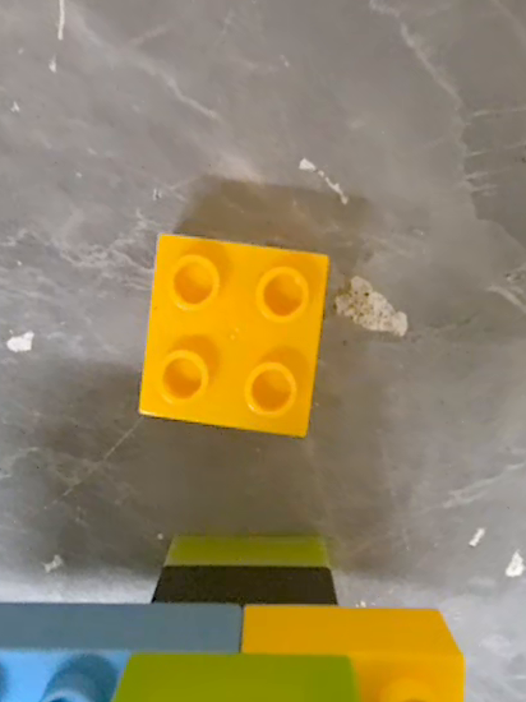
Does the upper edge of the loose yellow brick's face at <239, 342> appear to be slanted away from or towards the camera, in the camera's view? Towards the camera
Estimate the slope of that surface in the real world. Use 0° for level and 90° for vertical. 5 degrees
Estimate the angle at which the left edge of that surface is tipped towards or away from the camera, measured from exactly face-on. Towards the camera by 4 degrees
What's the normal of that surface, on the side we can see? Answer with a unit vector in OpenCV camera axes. [0.09, 0.16, -0.98]
